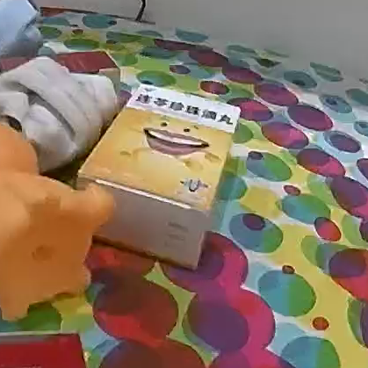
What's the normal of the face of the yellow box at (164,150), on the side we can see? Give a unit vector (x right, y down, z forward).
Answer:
(0.15, -0.79, -0.59)
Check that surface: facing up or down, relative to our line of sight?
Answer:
Up.
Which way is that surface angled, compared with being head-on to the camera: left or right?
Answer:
Right.
